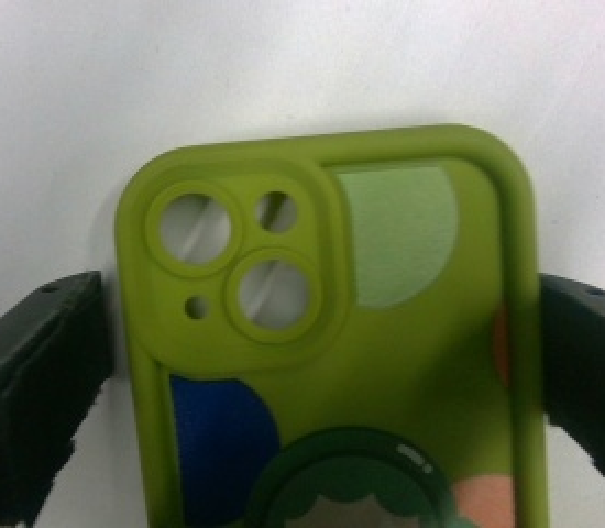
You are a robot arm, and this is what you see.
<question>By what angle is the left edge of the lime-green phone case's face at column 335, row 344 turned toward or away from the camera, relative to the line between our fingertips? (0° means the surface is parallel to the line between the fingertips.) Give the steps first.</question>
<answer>Normal (right, down, forward): [0.08, 0.11, -0.99]
Line between the fingertips: [1.00, 0.00, 0.07]
Result: toward the camera by 1°</answer>
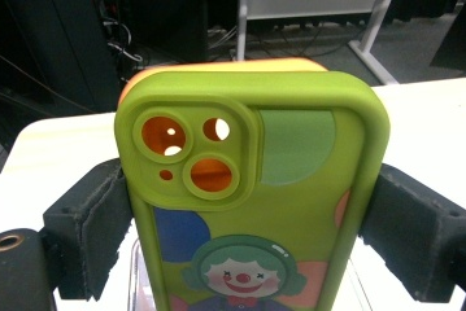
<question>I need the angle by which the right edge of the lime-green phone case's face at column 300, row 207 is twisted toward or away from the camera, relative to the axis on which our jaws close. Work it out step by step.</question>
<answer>Normal (right, down, forward): [0.01, 0.43, -0.90]
Line between the fingertips: [1.00, 0.00, 0.06]
Result: toward the camera by 2°</answer>
